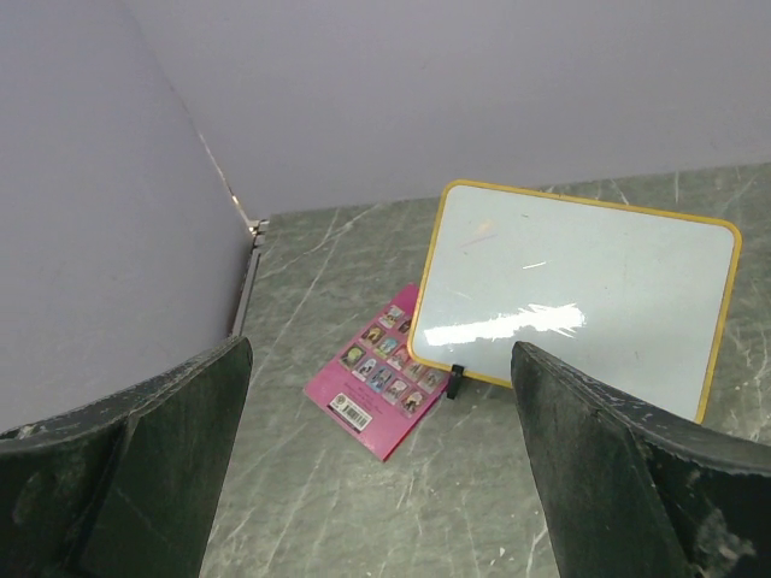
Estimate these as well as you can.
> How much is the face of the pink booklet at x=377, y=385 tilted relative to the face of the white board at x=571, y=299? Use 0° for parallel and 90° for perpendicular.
31°
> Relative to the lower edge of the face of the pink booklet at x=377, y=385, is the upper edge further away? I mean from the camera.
Yes
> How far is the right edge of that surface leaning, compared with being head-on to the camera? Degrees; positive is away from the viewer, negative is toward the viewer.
-10
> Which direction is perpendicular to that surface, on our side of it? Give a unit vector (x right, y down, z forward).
[-0.15, -0.59, -0.79]
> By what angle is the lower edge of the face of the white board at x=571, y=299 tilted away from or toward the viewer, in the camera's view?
Toward the viewer by 4°
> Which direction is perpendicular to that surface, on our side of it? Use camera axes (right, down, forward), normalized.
[-0.27, -0.09, -0.96]
